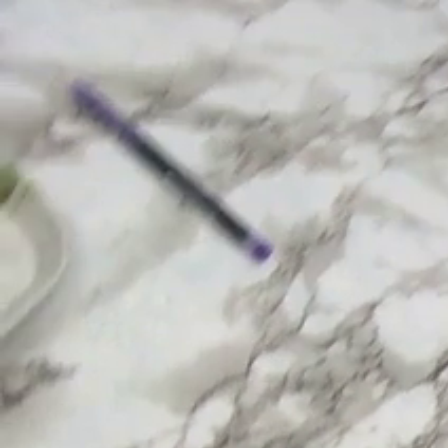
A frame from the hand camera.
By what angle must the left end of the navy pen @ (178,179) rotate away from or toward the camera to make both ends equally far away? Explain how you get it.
Ends: left (72,86); right (267,258)
Axis, right to left (right, down, forward): (-0.68, -0.63, 0.38)
Result: Turn it 26° toward the camera
